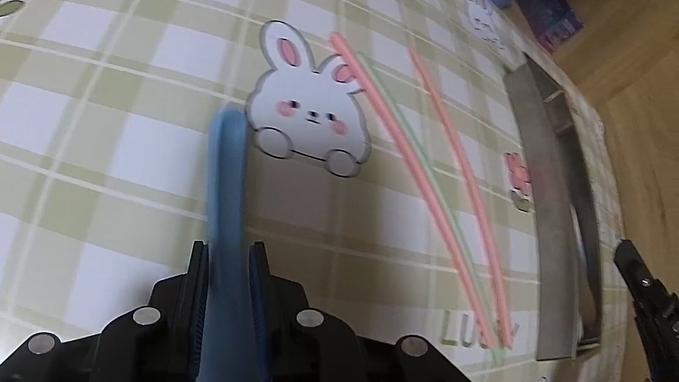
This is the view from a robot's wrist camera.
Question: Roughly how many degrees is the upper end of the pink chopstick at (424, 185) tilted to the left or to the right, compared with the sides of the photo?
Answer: 27° to the left

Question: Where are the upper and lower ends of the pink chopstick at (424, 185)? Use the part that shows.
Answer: (331, 33) and (489, 348)

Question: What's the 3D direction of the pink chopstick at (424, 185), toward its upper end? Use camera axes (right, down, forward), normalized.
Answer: (-0.48, -0.88, 0.02)

